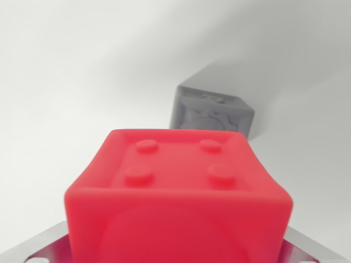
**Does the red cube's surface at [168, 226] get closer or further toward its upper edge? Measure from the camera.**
closer

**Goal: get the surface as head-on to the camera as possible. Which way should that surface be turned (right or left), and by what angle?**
0 degrees

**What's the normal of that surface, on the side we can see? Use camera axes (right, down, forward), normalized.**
x=0.01, y=0.41, z=-0.91

